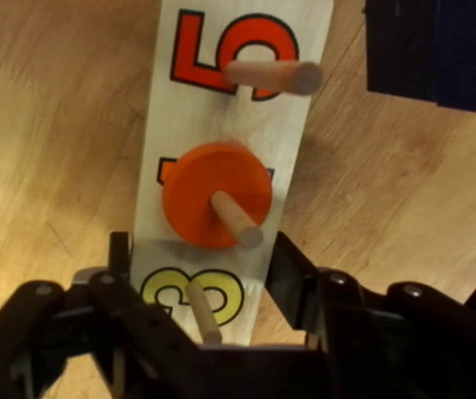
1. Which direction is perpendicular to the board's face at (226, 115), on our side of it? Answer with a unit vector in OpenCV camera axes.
(0.26, 0.33, -0.91)
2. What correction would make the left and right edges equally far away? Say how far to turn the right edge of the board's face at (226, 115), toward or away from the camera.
Turn it 14° toward the camera
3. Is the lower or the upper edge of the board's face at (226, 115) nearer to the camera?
The upper edge
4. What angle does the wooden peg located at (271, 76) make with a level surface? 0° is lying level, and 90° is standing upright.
88°
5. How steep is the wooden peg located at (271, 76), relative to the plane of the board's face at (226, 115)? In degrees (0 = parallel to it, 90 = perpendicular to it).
87°
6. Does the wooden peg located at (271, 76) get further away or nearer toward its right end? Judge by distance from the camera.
Nearer
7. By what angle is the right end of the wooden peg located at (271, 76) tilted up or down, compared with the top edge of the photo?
7° down
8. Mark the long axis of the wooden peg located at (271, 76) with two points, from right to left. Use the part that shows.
(322, 82) and (224, 70)
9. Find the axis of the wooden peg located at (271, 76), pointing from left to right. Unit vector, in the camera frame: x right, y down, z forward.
(0.32, 0.33, -0.89)
